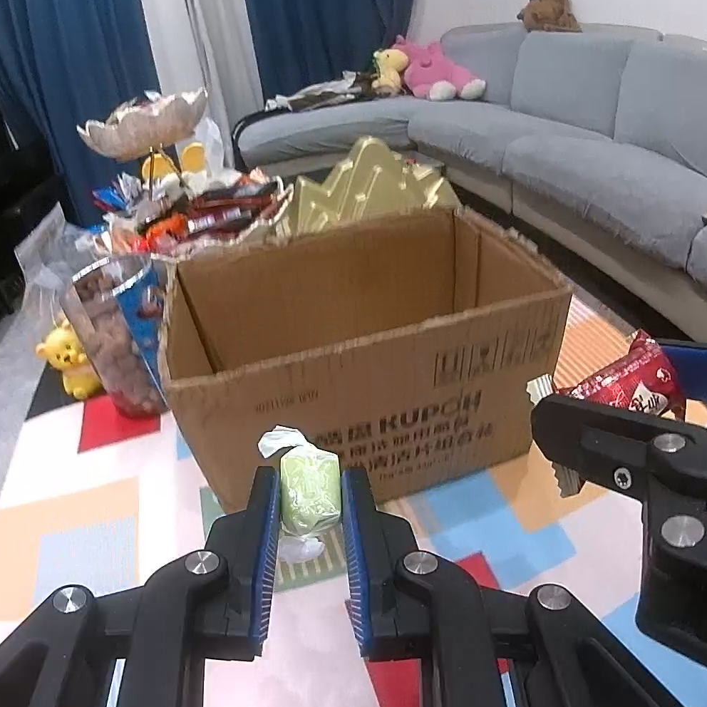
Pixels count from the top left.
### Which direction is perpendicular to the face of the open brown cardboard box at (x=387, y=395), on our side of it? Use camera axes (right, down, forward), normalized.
[0.27, 0.59, -0.76]

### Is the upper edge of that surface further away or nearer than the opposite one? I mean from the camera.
Nearer

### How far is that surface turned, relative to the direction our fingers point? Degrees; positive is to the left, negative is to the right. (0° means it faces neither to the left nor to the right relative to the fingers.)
-12

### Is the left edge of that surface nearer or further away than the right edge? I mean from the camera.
Nearer

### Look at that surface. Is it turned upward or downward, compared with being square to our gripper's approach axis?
Down

